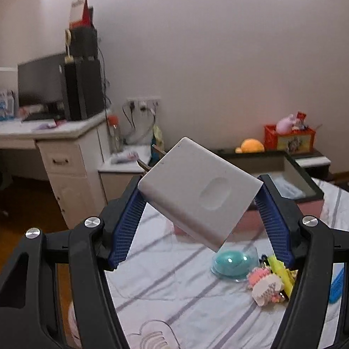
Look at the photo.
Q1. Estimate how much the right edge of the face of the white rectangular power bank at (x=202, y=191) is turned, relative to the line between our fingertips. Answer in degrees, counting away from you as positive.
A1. -3

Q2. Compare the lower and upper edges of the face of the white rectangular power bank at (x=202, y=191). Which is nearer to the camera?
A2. The lower edge

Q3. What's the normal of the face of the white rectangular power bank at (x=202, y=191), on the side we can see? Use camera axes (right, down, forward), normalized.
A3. x=-0.12, y=-0.43, z=-0.89

